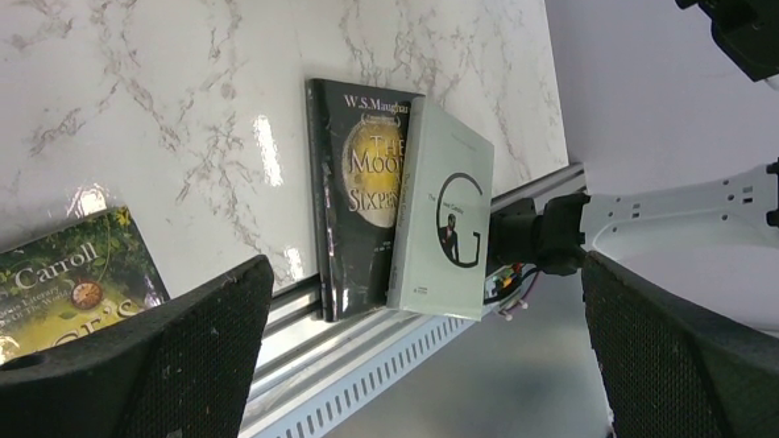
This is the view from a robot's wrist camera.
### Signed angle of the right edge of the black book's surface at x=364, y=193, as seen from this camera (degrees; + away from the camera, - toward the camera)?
41

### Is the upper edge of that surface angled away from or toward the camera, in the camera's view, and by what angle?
4° away from the camera

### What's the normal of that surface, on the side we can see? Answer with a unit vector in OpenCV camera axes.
[0.70, -0.02, -0.72]

